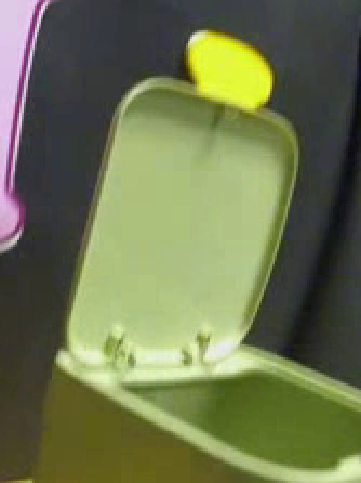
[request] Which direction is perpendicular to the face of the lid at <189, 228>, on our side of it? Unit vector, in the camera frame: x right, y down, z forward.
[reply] [0.71, 0.22, -0.67]
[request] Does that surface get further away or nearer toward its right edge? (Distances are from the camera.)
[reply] Further away
